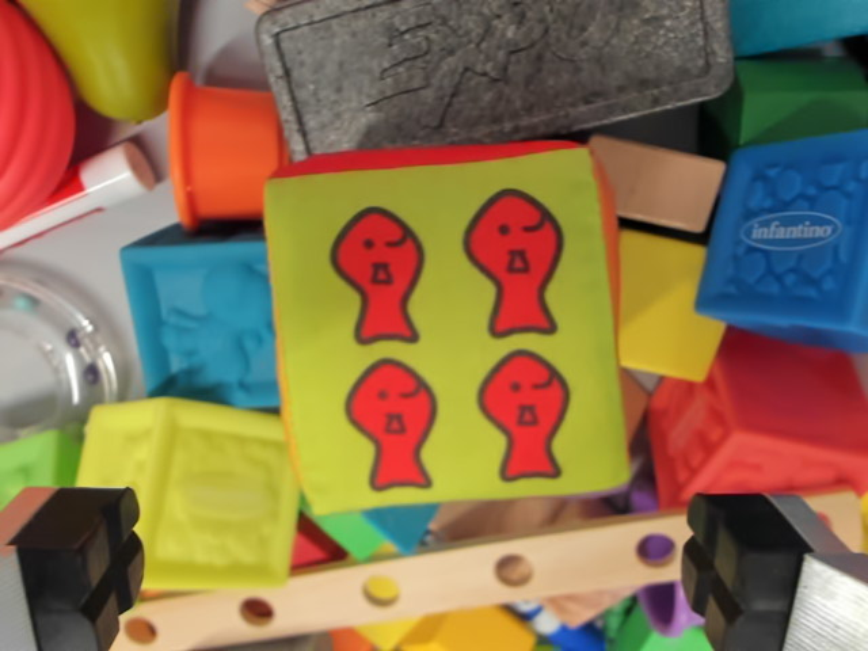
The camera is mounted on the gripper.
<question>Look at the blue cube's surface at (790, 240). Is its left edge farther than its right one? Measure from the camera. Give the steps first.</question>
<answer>Normal (right, down, forward): [-0.88, -0.17, -0.43]
Result: yep</answer>
